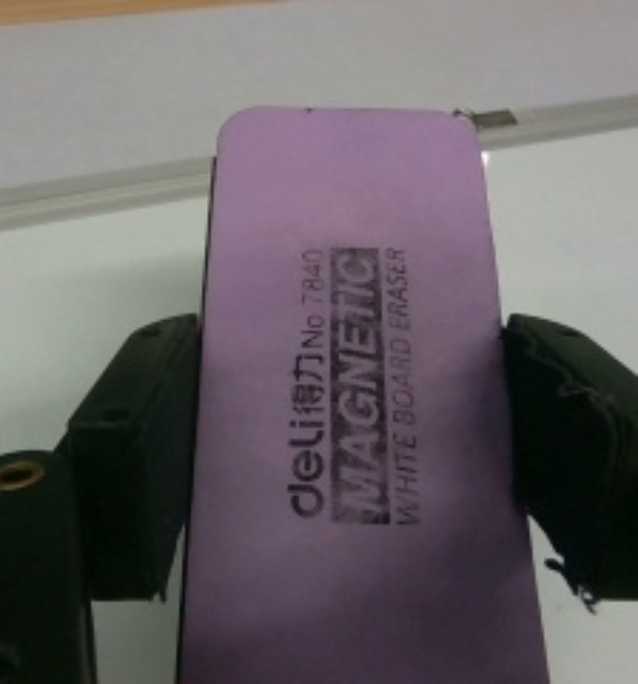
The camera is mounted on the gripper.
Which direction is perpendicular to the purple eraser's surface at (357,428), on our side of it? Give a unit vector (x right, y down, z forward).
(0.06, -0.41, -0.91)

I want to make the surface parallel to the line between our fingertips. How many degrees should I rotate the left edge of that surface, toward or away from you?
turn it 1 deg away from me

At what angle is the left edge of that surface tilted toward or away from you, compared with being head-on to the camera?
7 deg toward me

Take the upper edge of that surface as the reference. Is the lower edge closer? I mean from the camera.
yep

